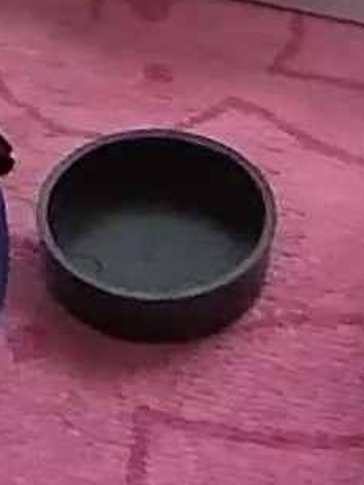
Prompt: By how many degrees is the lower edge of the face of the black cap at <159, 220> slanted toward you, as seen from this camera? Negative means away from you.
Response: -3

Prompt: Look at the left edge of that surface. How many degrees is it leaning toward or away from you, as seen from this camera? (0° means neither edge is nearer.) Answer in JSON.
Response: {"direction": "away", "degrees": 2}

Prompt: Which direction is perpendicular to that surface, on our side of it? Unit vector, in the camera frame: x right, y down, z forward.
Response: x=-0.02, y=0.07, z=-1.00

